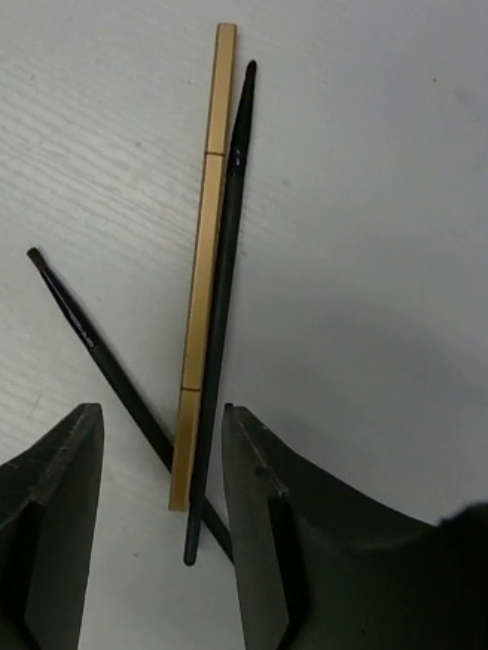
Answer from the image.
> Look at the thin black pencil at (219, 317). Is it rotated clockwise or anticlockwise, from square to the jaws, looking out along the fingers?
clockwise
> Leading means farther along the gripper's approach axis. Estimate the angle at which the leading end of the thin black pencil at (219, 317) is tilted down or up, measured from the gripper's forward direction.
up by 47 degrees
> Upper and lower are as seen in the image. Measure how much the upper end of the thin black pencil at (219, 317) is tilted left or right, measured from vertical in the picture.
right by 7 degrees
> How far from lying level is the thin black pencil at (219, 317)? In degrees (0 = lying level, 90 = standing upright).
0 degrees
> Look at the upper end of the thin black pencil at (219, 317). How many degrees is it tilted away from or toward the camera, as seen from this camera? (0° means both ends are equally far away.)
toward by 4 degrees
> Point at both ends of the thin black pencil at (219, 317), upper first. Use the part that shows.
(249, 61) and (189, 564)
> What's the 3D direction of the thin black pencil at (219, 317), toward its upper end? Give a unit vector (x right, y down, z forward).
[0.12, -0.99, -0.06]
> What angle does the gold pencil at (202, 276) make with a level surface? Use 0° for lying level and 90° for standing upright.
2 degrees
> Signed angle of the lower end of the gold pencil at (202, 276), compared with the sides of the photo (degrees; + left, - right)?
6
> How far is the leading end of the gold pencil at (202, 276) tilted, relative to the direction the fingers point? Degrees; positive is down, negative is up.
-45
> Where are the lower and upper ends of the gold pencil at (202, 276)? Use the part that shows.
(178, 510) and (228, 24)
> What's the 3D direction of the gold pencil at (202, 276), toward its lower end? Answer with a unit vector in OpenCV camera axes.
[-0.11, 0.99, 0.04]
